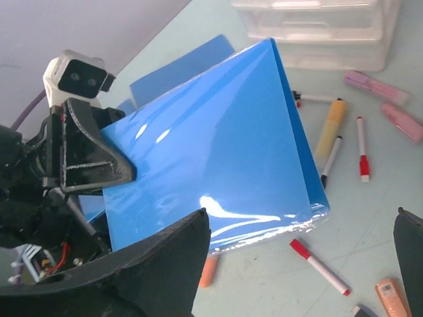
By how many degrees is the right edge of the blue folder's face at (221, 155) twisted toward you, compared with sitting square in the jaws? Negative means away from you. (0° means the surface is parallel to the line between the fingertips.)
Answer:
24
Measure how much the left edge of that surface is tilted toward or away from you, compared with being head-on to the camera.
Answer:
38 degrees away
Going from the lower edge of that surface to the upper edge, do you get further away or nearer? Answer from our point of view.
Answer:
further away
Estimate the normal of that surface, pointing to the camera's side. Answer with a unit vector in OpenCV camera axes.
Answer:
(-0.63, -0.15, -0.76)
